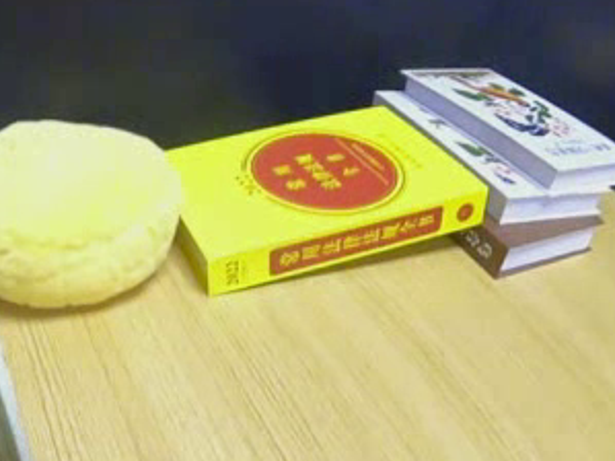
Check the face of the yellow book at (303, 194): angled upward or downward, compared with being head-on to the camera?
upward
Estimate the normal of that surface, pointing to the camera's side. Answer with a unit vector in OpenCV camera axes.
x=0.05, y=-0.77, z=-0.64
